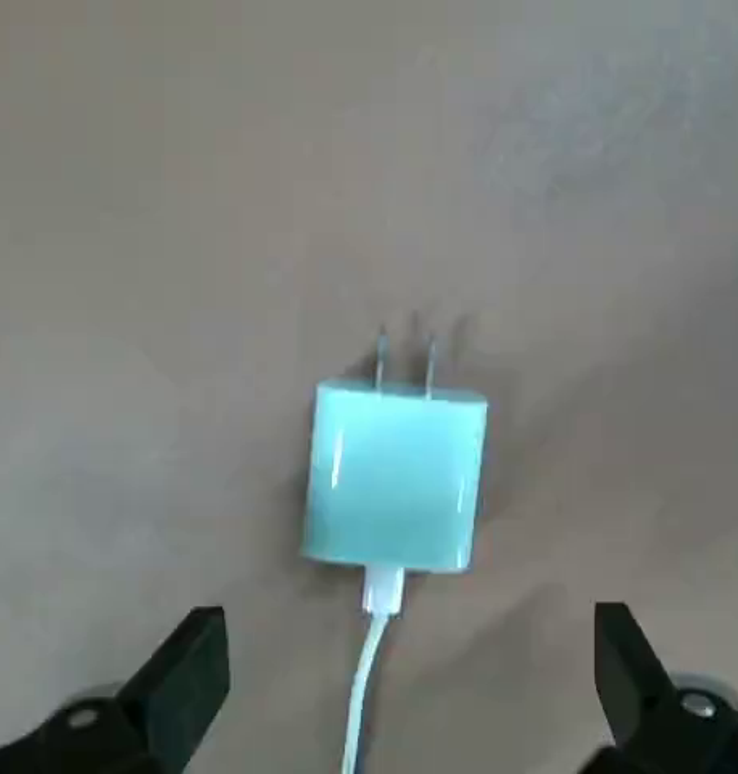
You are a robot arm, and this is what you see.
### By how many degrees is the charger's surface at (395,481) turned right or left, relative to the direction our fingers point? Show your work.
Normal (right, down, forward): x=-0.09, y=0.12, z=-0.99
Fingers: x=0.13, y=-0.11, z=0.99
Result: Right by 2 degrees

